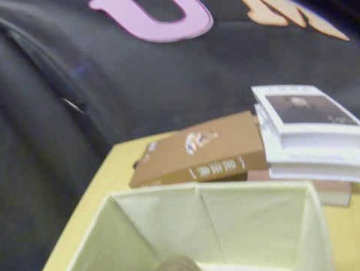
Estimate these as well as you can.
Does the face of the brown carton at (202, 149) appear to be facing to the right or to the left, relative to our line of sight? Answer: left
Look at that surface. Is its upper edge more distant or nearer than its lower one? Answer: more distant
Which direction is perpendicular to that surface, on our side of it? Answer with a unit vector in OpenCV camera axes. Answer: (-0.52, -0.77, -0.37)
